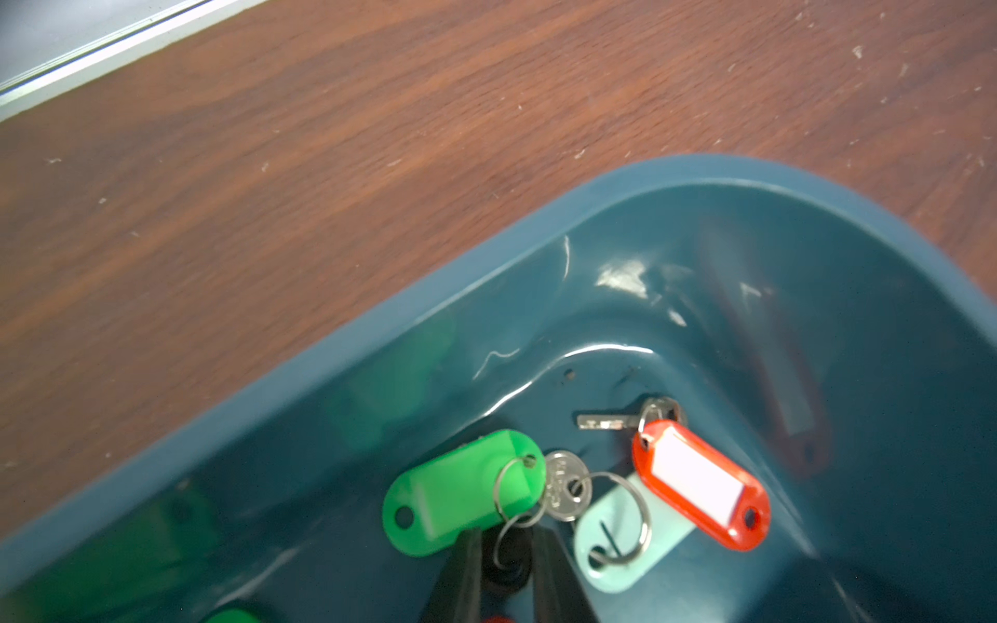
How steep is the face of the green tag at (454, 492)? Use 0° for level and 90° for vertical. 4 degrees
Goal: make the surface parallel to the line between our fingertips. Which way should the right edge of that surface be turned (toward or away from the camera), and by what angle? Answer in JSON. {"turn": "toward", "degrees": 2}
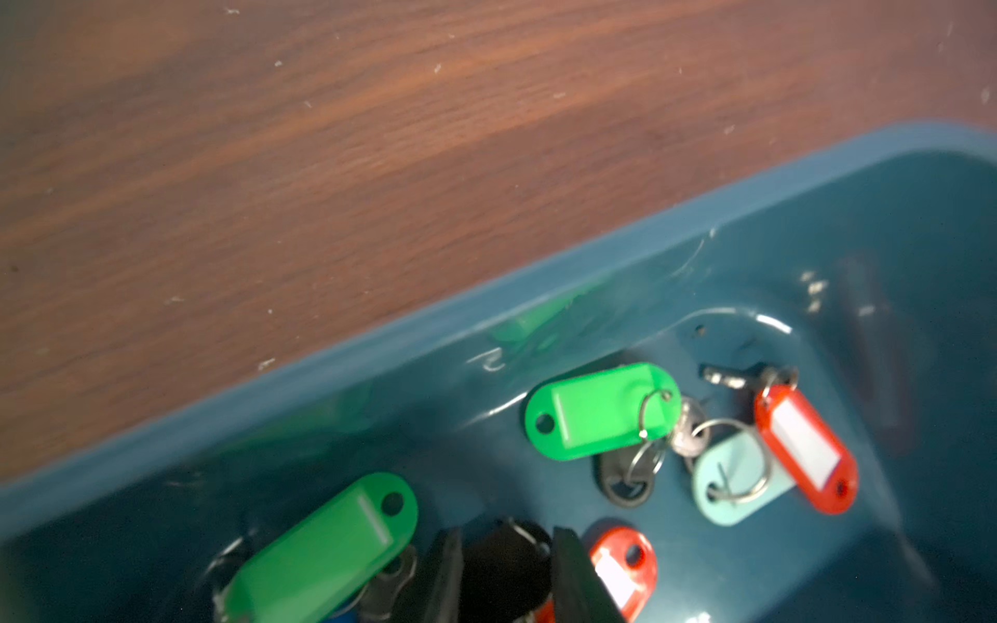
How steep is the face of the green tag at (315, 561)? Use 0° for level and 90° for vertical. 3 degrees
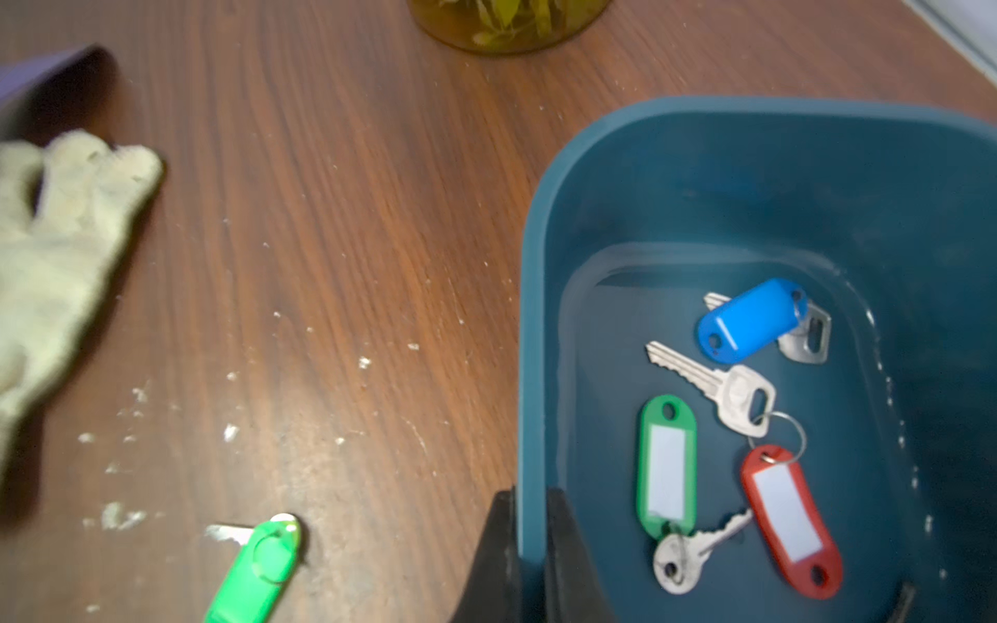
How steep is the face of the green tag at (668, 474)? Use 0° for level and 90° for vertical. 3 degrees
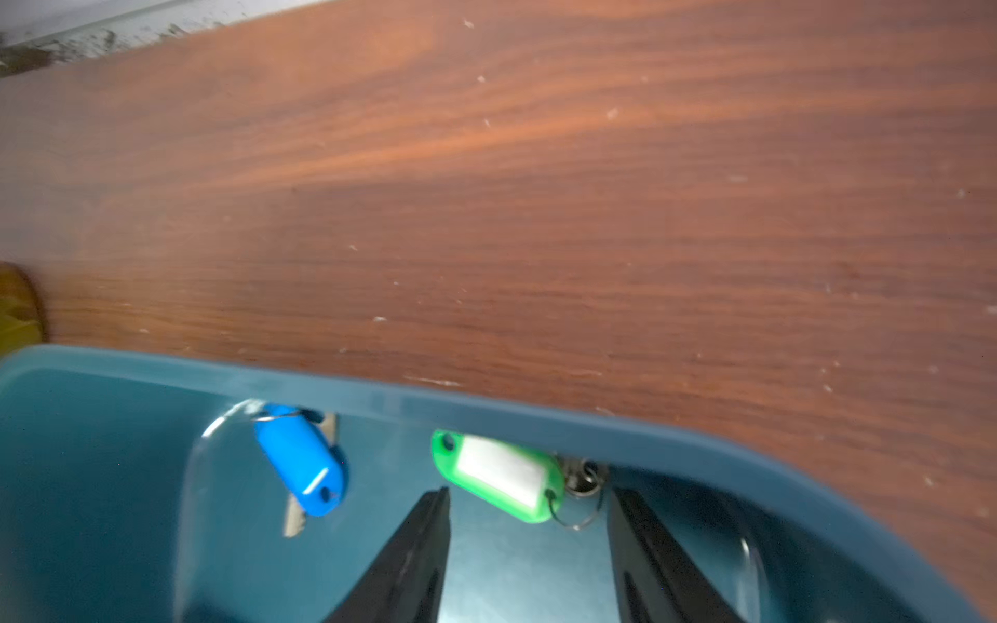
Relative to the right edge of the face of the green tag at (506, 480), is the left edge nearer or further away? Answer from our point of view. Further away
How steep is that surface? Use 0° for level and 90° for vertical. 4 degrees
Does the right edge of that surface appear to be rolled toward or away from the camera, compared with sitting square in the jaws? Toward
